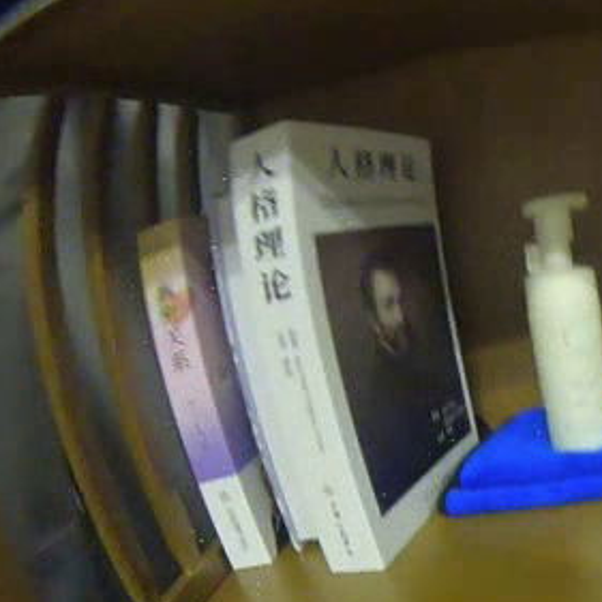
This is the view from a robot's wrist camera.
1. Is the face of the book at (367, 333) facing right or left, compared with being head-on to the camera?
Right.
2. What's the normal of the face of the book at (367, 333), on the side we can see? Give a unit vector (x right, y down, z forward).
[0.80, -0.21, -0.57]
